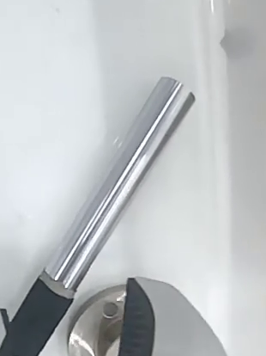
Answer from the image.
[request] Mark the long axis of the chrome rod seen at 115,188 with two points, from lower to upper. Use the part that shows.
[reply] 58,286 and 178,81
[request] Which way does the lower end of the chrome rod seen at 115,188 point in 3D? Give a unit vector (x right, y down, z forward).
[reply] (-0.51, 0.85, -0.09)
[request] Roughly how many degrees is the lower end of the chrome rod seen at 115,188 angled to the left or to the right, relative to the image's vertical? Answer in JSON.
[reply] {"direction": "left", "degrees": 30}
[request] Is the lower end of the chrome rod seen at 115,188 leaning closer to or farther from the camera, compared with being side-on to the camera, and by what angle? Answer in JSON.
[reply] {"direction": "closer", "degrees": 3}
